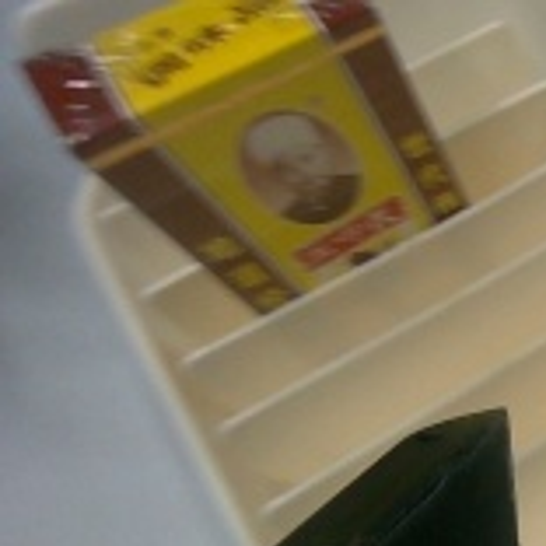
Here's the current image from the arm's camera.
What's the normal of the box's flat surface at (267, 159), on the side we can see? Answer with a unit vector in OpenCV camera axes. (0.35, 0.69, -0.63)
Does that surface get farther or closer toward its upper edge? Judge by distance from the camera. Closer
